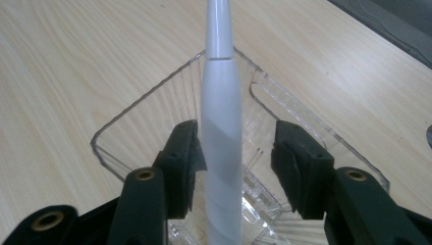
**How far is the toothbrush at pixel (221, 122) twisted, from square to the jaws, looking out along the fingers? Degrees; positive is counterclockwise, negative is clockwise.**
3

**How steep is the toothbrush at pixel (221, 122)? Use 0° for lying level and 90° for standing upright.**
39°

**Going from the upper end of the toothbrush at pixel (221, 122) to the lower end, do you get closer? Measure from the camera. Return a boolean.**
False

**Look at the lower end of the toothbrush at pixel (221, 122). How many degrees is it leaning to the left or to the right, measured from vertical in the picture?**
To the right by 2°

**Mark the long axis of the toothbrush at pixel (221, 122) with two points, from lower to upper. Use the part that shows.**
(225, 244) and (217, 0)

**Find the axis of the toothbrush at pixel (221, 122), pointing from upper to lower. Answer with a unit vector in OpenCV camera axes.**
[0.04, 0.97, 0.23]

